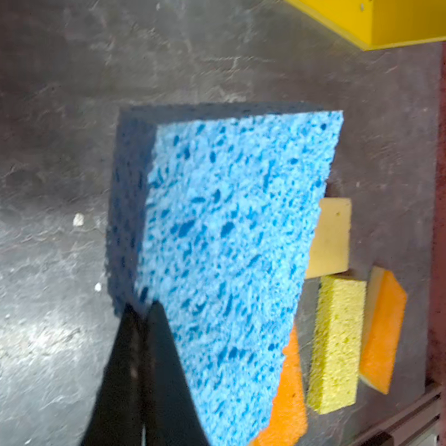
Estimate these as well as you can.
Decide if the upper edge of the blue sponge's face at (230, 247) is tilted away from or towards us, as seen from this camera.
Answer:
towards
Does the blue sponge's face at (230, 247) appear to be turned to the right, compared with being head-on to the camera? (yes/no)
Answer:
yes
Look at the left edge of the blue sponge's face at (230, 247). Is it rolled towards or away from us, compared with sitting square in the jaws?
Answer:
towards
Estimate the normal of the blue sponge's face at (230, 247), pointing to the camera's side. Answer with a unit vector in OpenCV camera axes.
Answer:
x=0.71, y=0.42, z=-0.57
